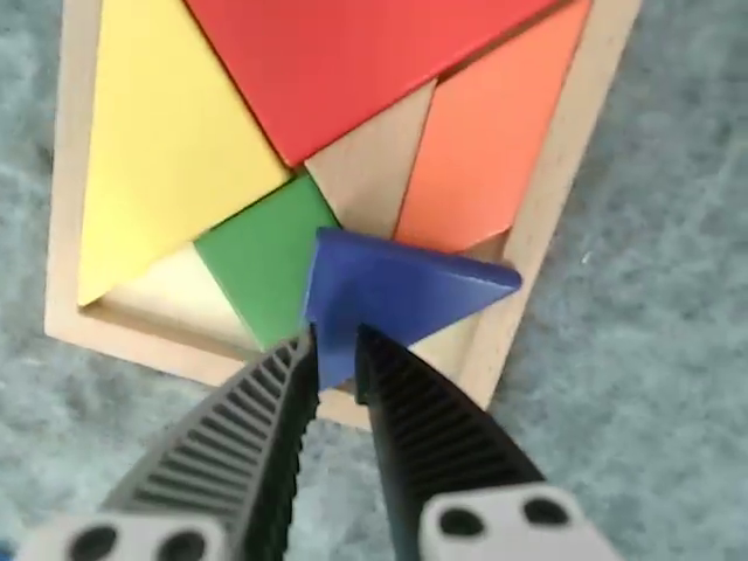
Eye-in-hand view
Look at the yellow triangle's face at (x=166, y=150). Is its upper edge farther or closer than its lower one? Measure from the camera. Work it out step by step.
Normal (right, down, forward): [-0.08, 0.38, -0.92]
Result: Closer
